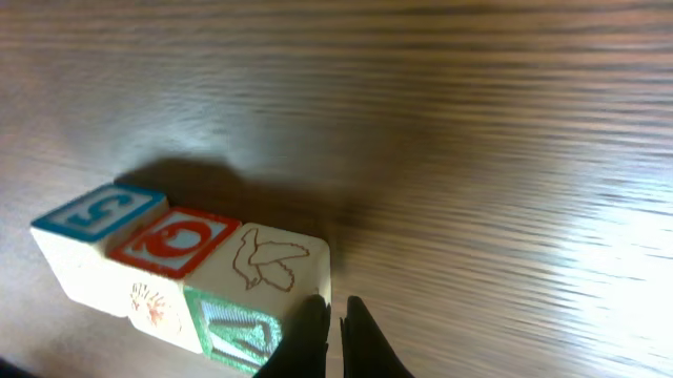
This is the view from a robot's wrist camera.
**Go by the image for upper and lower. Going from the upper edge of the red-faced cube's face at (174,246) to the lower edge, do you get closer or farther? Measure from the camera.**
closer

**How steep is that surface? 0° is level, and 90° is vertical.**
88°

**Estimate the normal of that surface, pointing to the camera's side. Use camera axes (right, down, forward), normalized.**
[0.00, -0.86, -0.51]

